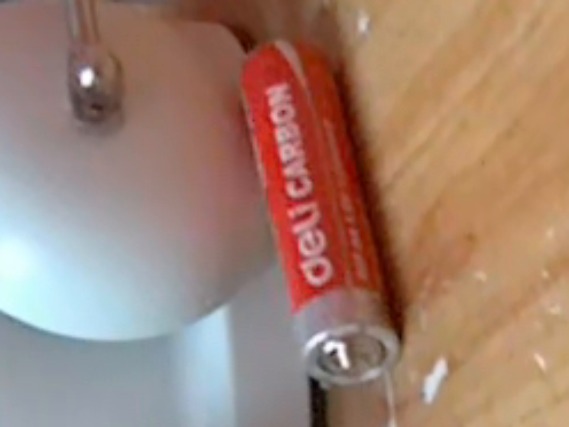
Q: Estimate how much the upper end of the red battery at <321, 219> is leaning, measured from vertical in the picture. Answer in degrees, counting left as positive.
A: 14
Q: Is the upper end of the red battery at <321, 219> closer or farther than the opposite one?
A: farther
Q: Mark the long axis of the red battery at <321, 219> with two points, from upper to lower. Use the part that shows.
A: <278, 42> and <361, 385>
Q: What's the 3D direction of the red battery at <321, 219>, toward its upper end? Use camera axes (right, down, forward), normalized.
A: [-0.16, -0.80, 0.58]
